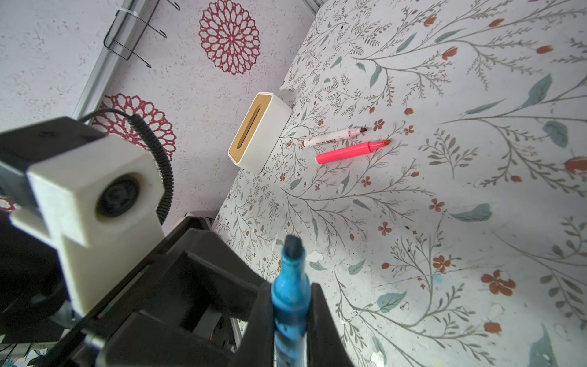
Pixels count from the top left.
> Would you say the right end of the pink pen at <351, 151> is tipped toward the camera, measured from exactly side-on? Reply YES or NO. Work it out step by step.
Ends: right <391, 142>; left <316, 160>
Axis, left to right (right, down, forward): (0.66, -0.09, -0.74)
Result: YES
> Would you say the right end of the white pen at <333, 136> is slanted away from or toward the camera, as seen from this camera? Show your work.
Ends: right <367, 129>; left <302, 143>
Axis, left to right (right, down, forward): (0.65, 0.00, -0.76)
Result: toward
